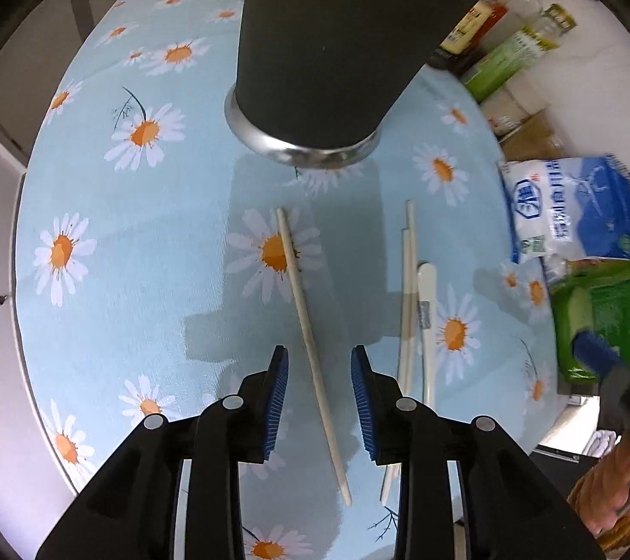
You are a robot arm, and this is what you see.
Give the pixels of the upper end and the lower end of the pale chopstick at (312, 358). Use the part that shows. (281, 207) and (348, 506)
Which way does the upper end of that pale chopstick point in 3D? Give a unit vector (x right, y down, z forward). [-0.21, -0.97, 0.11]
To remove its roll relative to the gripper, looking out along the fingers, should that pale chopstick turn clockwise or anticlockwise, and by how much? turn it 13° clockwise
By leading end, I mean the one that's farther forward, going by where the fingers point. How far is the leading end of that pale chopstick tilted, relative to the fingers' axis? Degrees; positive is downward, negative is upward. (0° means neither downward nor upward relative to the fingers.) -70
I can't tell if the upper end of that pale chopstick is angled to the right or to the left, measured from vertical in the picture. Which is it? left
